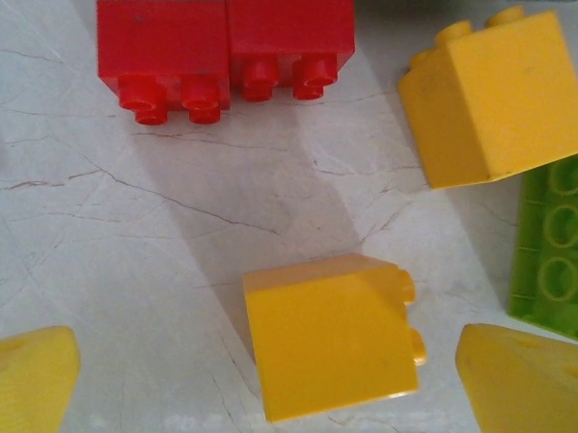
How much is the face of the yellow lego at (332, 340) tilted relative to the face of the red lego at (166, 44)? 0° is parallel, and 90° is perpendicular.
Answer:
3°
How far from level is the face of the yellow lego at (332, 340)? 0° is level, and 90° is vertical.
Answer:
2°
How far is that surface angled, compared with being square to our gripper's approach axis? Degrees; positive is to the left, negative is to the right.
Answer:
-3
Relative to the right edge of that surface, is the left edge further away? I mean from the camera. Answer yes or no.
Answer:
no
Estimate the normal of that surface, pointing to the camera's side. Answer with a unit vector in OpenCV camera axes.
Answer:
[0.11, -0.02, -0.99]
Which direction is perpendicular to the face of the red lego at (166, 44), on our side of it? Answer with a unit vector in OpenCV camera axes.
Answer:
[0.14, 0.03, -0.99]
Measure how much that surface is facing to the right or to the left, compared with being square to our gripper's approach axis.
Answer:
to the right by 5°
